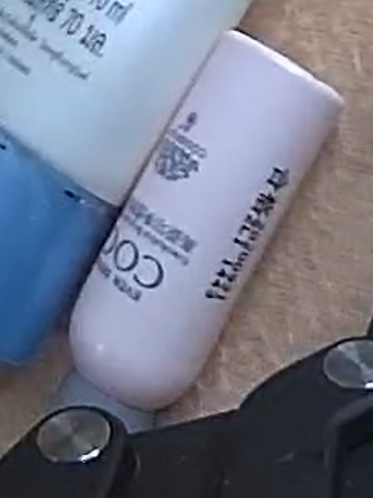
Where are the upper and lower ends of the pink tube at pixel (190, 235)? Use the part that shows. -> (291, 60) and (96, 412)
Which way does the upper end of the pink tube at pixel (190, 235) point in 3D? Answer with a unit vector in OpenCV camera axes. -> x=0.50, y=-0.86, z=-0.09
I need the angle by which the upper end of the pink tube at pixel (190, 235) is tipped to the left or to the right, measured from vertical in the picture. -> 29° to the right
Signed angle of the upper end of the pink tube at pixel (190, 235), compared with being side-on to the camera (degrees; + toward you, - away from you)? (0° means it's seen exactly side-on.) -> 5
